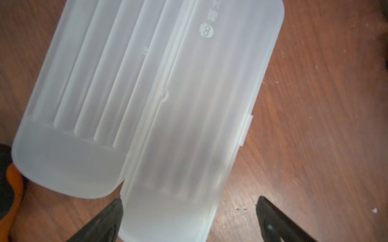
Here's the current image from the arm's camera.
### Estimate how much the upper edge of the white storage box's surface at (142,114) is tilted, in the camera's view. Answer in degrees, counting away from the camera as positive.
4

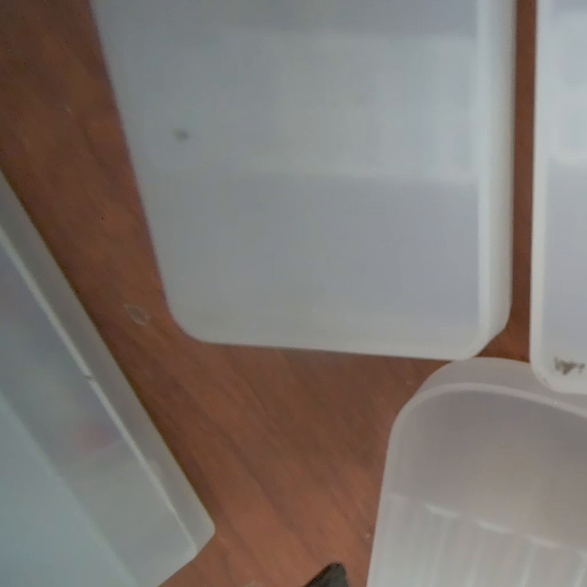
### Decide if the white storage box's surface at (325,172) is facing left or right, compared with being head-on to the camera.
Left.

